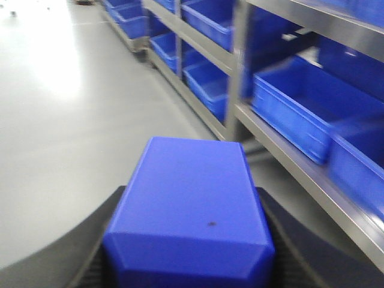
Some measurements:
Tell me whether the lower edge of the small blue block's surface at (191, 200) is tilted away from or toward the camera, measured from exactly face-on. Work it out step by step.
Normal (right, down, forward): (0.02, -0.92, -0.40)
Result: Toward
